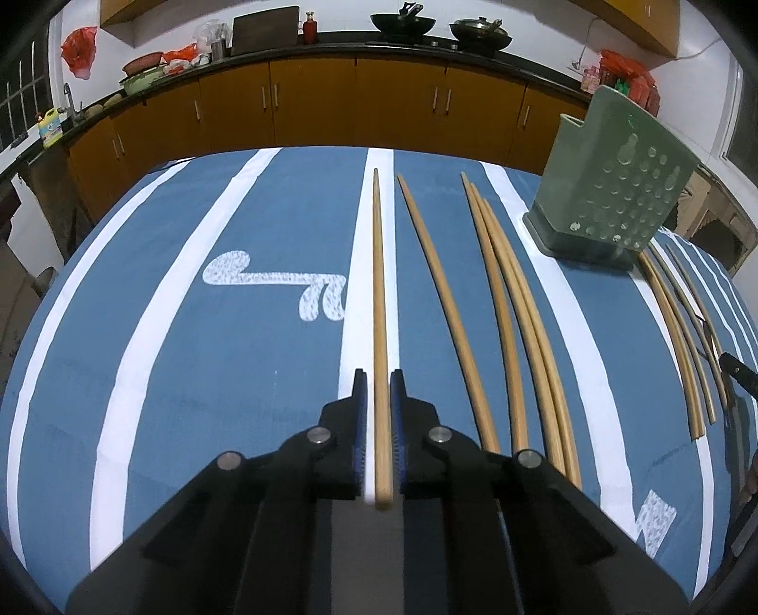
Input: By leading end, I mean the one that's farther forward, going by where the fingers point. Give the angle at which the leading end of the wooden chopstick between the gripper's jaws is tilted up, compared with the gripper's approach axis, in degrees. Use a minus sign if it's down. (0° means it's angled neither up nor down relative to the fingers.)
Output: 36
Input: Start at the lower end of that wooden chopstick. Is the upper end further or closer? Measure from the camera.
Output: Further
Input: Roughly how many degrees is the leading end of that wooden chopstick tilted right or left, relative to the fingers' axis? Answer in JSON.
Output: {"direction": "left", "degrees": 1}
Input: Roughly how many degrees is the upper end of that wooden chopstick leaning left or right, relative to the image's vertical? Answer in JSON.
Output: {"direction": "left", "degrees": 1}
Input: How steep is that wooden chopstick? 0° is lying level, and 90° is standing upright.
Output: 0°
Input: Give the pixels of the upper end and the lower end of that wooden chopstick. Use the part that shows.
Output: x=375, y=168 and x=384, y=509
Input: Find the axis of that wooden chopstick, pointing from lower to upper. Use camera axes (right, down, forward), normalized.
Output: [-0.02, -0.78, 0.63]
